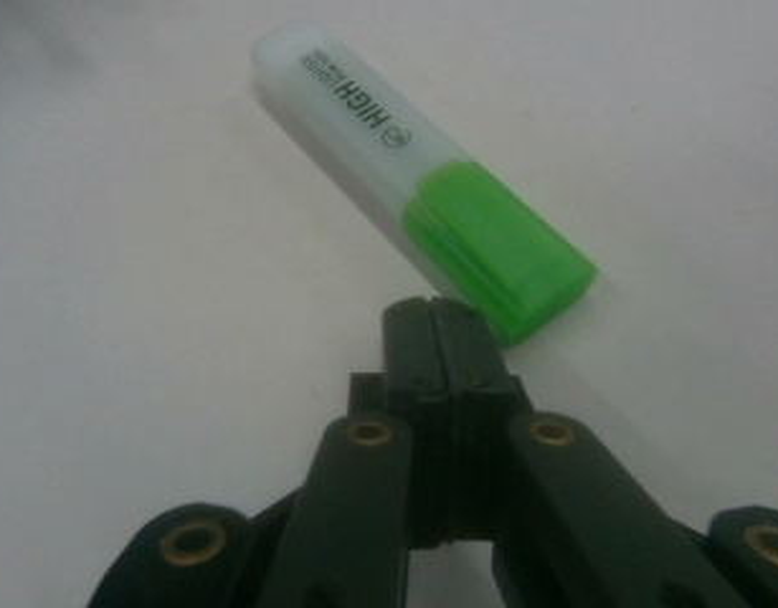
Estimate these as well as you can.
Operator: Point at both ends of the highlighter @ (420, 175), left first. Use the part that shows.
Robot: (267, 27) and (562, 313)
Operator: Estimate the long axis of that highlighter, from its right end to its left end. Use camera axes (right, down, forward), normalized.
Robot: (-0.59, -0.69, 0.42)
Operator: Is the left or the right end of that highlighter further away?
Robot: the left end
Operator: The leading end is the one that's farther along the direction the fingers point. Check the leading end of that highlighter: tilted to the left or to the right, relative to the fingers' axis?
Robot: to the left
